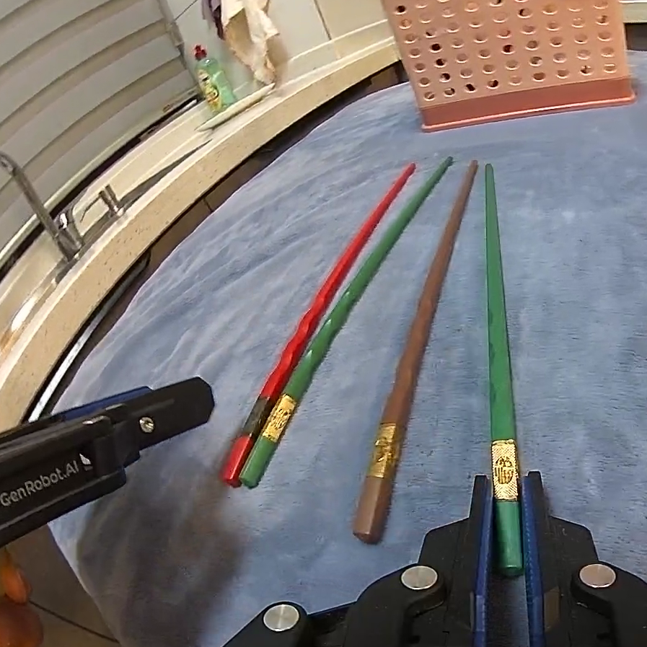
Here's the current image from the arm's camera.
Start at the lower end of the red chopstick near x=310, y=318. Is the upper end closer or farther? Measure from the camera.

Farther.

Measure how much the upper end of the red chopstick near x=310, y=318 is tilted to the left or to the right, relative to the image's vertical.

30 deg right.

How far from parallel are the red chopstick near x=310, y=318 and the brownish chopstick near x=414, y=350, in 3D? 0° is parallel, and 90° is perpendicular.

5 deg.

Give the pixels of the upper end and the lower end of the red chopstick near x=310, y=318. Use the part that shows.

x=414, y=164 and x=228, y=484

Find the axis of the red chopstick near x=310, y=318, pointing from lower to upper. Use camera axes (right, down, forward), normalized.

[0.41, -0.72, 0.57]

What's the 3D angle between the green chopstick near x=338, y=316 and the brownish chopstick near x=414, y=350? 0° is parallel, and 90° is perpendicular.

9 deg.

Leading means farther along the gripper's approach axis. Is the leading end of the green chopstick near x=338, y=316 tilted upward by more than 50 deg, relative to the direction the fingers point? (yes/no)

No.

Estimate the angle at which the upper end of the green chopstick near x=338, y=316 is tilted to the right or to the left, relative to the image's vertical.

32 deg right.

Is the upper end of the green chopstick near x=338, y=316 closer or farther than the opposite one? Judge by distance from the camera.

Farther.

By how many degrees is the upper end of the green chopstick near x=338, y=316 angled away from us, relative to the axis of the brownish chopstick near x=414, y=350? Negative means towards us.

-6

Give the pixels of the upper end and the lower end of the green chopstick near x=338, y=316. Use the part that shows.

x=450, y=156 and x=245, y=487

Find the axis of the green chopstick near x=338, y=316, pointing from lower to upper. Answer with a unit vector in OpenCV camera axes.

[0.46, -0.72, 0.52]

